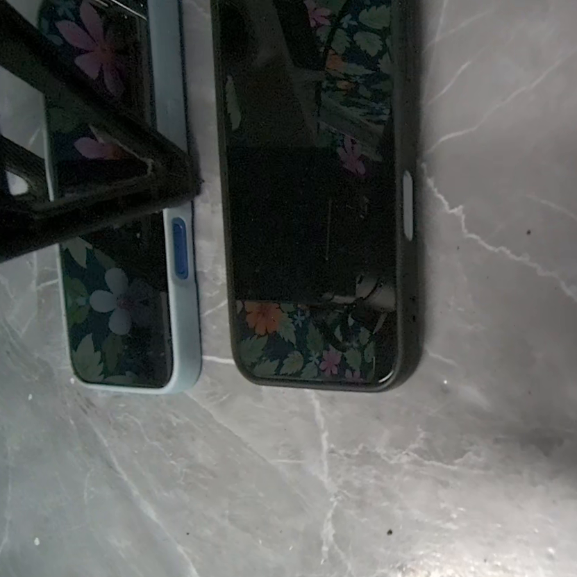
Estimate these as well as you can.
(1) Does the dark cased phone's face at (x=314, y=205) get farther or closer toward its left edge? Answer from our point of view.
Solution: Farther.
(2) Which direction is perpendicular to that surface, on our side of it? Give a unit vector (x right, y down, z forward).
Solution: x=-0.68, y=-0.07, z=-0.73
